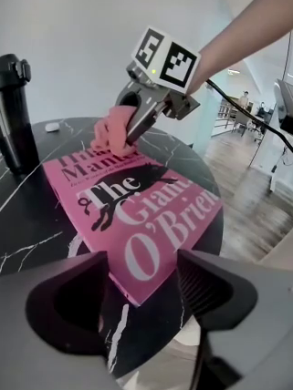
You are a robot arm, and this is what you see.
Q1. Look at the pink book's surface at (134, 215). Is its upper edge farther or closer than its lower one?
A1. farther

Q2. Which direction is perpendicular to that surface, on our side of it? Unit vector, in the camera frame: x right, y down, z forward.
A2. x=0.11, y=-0.72, z=-0.68

